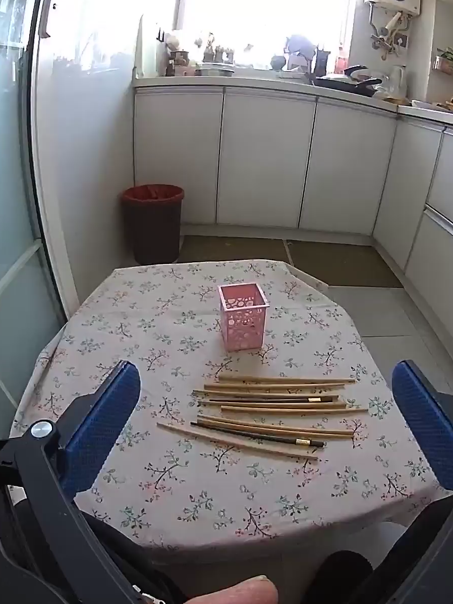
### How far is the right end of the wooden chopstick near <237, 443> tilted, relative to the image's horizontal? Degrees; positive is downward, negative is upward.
12

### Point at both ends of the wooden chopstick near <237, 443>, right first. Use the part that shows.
<318, 456> and <157, 421>

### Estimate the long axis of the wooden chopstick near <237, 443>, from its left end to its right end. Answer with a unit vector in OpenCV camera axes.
[0.96, 0.18, -0.19]

